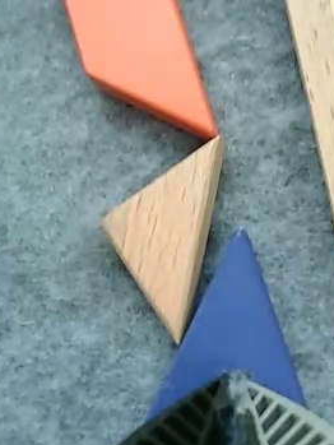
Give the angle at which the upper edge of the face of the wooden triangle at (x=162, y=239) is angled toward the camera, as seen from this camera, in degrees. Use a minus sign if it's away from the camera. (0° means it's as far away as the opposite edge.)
-10
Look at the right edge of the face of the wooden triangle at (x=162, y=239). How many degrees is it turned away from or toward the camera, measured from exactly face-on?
17 degrees toward
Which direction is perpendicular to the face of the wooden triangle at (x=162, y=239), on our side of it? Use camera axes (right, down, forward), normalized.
(-0.28, -0.19, -0.94)
